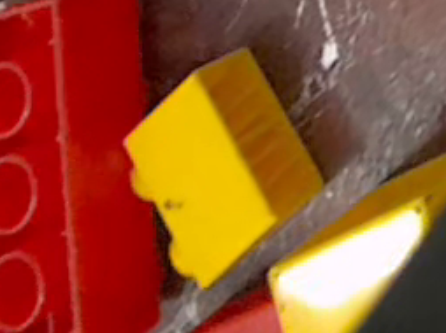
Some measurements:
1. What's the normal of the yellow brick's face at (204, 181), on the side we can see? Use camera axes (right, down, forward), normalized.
x=-0.61, y=0.30, z=-0.74
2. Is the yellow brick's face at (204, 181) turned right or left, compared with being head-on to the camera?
left
